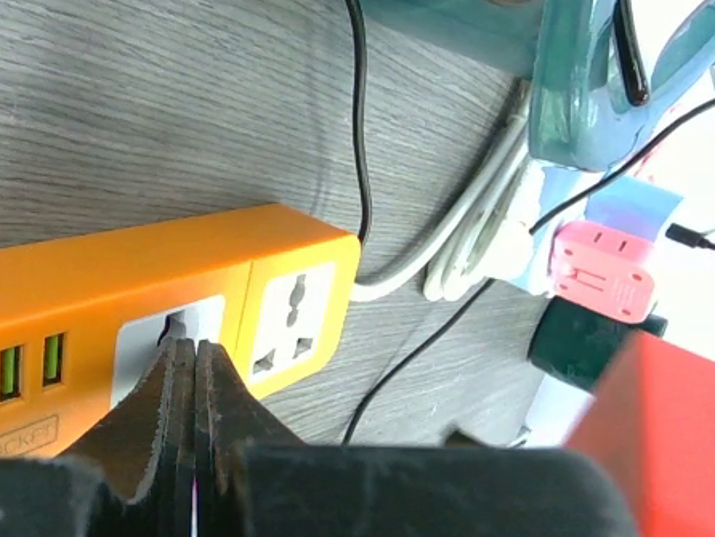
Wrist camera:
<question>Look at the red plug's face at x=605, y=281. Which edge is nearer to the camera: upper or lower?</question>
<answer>Upper.</answer>
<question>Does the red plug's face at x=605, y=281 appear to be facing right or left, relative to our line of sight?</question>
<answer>Left.</answer>
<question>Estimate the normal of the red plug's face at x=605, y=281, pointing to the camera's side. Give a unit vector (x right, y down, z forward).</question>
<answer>x=-0.58, y=0.69, z=-0.43</answer>
